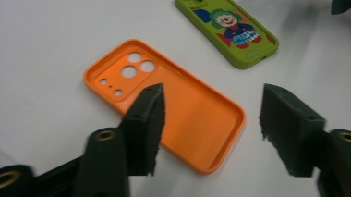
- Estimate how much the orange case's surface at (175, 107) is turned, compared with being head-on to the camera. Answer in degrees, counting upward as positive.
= 27
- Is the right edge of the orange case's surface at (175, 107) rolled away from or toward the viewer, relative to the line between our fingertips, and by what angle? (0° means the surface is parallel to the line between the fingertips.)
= away by 8°
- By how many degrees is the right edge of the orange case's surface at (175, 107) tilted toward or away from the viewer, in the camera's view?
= away by 3°
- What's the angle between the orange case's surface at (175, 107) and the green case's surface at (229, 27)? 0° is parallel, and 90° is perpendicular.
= 1°
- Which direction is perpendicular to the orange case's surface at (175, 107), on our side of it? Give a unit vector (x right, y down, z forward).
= x=0.05, y=-0.49, z=-0.87
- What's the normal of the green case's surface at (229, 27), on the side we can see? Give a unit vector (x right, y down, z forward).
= x=0.06, y=-0.51, z=-0.86
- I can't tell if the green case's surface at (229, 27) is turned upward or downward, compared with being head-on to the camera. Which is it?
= up
